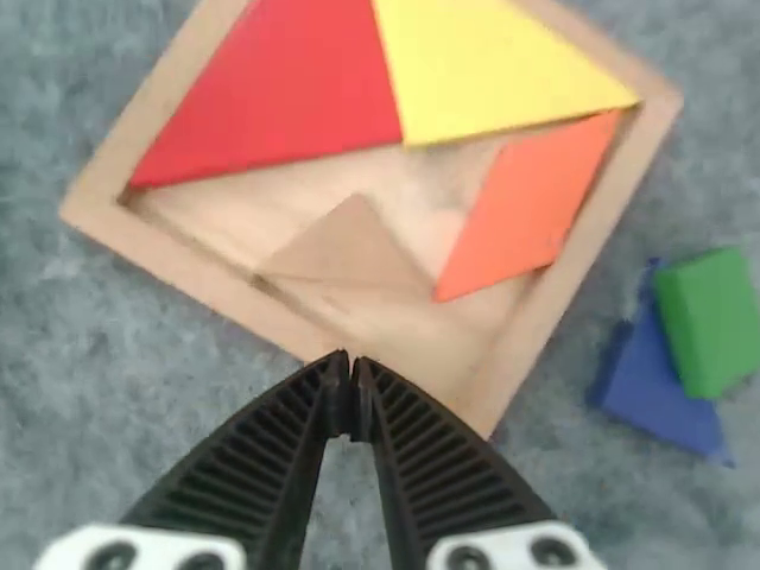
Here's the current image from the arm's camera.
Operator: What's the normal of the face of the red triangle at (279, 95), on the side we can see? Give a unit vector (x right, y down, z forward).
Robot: x=0.15, y=0.01, z=-0.99
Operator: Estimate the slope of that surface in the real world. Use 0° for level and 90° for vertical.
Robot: 1 degree
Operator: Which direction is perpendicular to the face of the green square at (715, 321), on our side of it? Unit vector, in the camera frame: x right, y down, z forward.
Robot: x=0.31, y=-0.04, z=-0.95
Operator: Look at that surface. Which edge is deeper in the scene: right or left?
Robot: right
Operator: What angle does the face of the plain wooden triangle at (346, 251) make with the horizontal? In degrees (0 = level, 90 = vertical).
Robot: 1 degree
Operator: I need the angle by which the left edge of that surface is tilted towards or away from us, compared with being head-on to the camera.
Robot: 5 degrees towards
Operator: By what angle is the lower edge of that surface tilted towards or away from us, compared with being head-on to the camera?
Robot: 3 degrees towards
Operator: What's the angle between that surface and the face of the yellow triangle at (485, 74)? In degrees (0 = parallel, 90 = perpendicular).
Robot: 1 degree
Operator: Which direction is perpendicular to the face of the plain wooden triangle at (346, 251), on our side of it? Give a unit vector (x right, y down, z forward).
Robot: x=0.15, y=0.00, z=-0.99
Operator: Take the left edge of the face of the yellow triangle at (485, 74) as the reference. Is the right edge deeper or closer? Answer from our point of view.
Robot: deeper
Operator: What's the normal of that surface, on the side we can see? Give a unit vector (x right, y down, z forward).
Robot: x=0.16, y=0.01, z=-0.99
